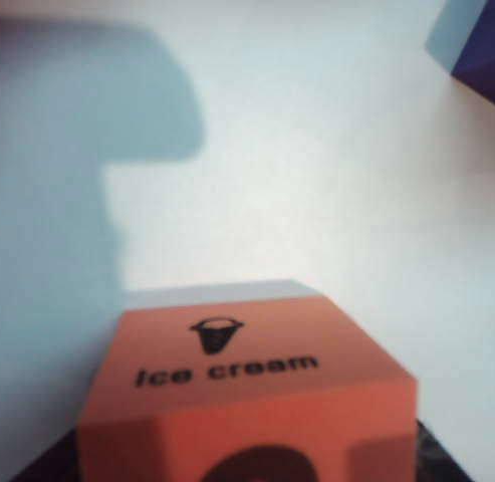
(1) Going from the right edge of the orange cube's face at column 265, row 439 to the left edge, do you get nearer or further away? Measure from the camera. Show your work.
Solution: Normal (right, down, forward): [0.12, 0.19, -0.97]
Result: Nearer.
